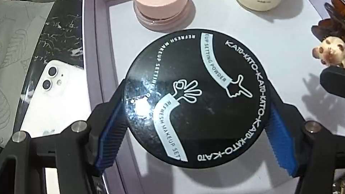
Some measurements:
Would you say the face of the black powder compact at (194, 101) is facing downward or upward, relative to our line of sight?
Upward.
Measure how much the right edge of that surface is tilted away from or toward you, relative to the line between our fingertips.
0 degrees.
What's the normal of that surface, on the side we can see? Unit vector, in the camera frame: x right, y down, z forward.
(-0.08, -0.26, -0.96)
